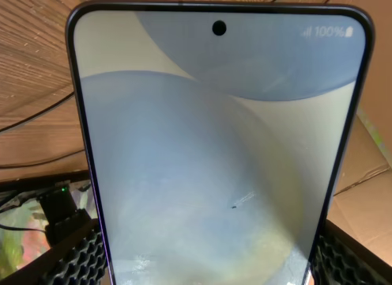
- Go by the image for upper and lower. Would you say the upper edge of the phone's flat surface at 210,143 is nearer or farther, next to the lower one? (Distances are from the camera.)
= nearer
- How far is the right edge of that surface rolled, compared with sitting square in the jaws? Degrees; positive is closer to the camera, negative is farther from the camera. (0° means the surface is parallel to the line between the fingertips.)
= 2
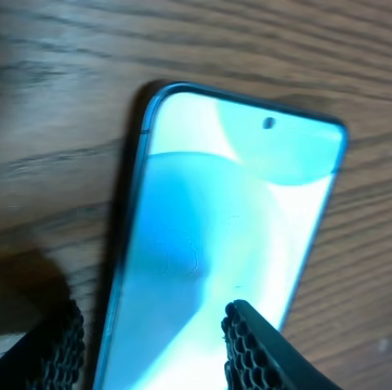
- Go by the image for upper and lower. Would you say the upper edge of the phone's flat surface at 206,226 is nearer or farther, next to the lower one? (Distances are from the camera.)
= nearer
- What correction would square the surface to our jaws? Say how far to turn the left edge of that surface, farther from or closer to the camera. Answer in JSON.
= {"turn": "farther", "degrees": 25}
